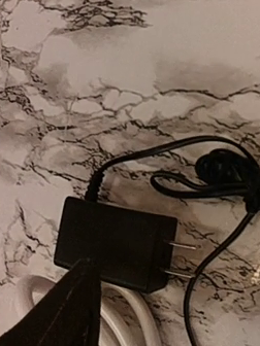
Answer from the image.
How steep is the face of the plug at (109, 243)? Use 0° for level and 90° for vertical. 2 degrees
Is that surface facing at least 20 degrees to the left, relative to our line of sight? yes
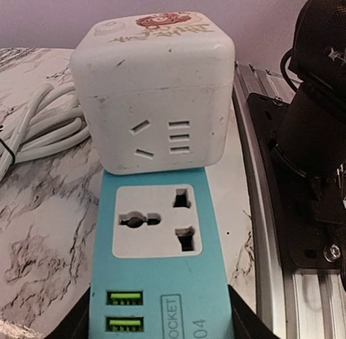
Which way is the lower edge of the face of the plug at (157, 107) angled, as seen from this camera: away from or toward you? away
